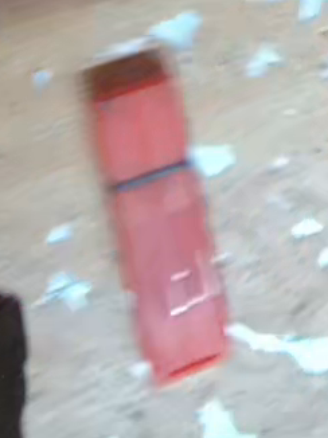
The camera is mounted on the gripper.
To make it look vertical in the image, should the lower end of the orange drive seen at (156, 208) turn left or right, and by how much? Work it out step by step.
Ends: lower (194, 374); upper (120, 57)
Result: turn it 13° left
